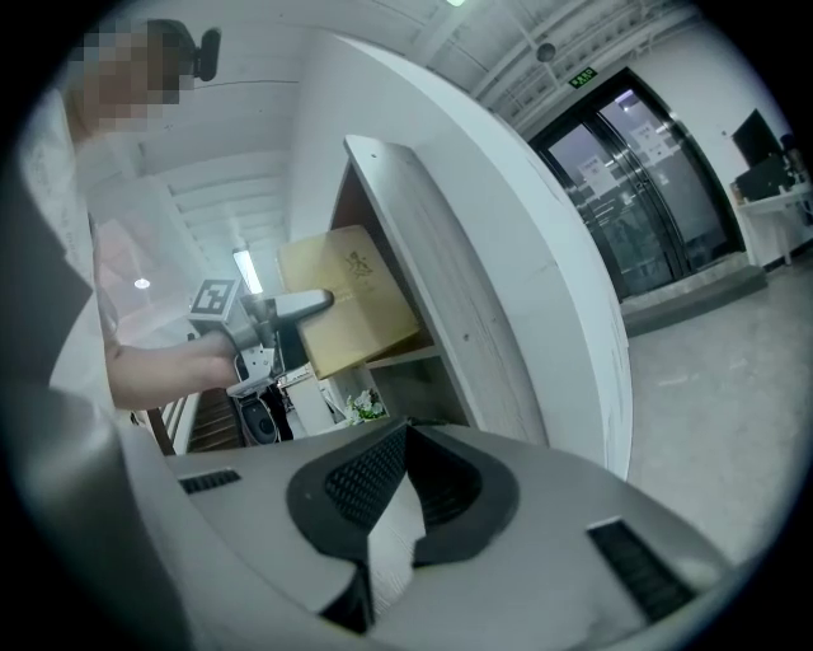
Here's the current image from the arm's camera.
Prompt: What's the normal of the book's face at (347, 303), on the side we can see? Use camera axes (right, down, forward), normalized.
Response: [0.20, -0.29, -0.94]

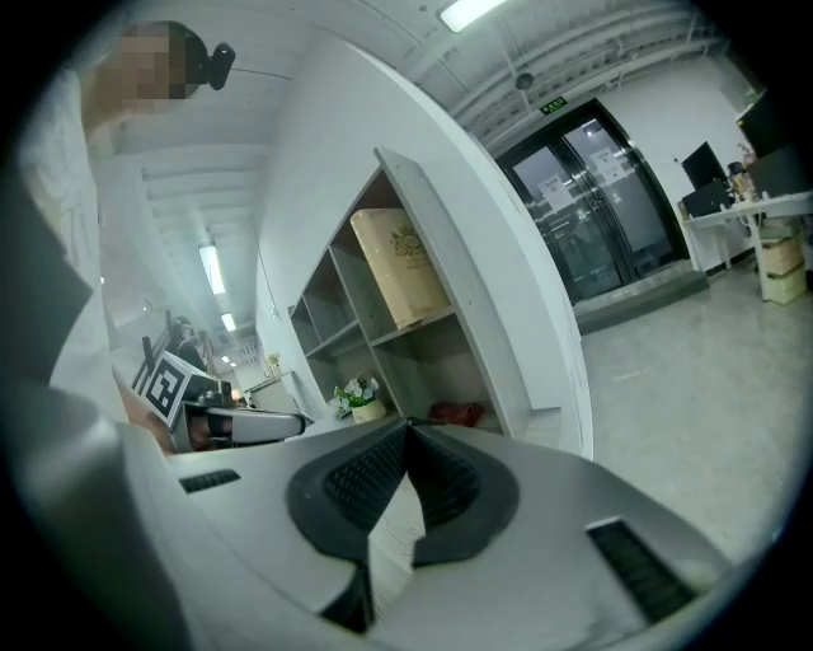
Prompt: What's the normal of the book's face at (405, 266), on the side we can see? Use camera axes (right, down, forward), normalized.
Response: [0.39, -0.21, -0.90]

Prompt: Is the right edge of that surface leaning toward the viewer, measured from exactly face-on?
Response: No

